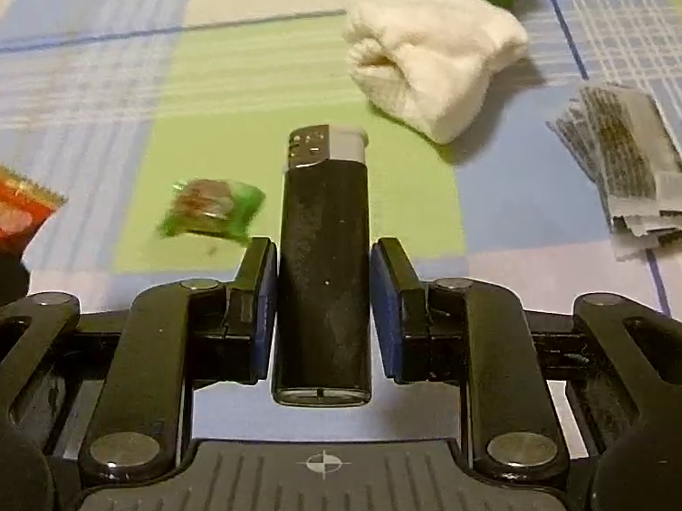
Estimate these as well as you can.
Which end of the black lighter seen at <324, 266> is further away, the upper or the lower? Upper.
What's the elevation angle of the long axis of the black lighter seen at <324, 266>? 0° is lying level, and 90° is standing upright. 1°.
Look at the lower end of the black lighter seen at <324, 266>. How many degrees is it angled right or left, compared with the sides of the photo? Left by 3°.
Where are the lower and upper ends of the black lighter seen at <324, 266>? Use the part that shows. <316, 407> and <331, 125>
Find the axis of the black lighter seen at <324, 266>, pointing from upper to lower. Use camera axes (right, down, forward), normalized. (-0.03, 0.84, -0.54)
